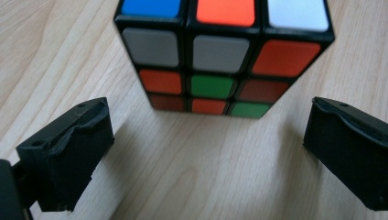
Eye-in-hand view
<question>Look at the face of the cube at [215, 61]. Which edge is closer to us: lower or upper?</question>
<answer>upper</answer>
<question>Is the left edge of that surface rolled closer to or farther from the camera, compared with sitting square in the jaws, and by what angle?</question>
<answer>5 degrees farther</answer>
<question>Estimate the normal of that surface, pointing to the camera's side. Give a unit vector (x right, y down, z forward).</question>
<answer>(-0.10, 0.91, -0.40)</answer>
